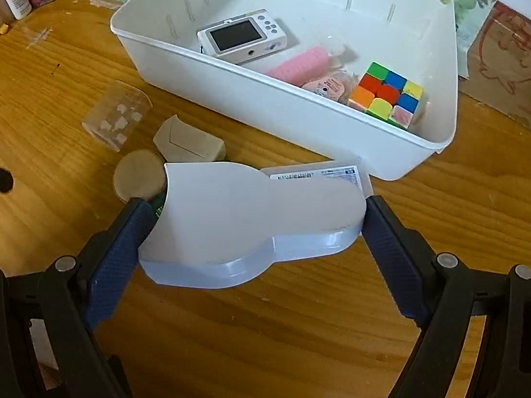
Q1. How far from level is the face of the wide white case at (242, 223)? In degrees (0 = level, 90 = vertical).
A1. 19°.

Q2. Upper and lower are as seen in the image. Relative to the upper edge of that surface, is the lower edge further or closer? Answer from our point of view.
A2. Closer.

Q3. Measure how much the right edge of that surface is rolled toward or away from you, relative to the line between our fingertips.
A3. 2° toward me.

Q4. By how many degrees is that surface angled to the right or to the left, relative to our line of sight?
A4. 5° to the left.

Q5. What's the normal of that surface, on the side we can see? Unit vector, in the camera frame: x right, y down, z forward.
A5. (-0.01, -0.59, -0.80)

